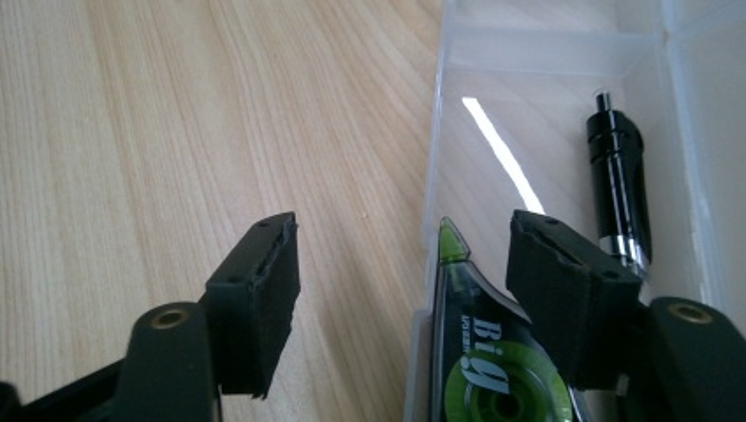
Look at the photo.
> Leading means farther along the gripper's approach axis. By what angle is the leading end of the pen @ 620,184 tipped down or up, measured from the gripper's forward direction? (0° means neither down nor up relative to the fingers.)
up by 53°
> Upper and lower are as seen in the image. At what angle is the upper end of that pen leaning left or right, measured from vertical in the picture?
left by 8°
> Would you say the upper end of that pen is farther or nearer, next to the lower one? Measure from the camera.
farther
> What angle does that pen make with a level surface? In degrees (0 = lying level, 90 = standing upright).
0°
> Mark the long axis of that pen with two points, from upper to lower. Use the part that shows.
607,91 and 632,278
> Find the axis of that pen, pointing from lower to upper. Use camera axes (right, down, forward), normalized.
x=0.09, y=-0.94, z=0.33
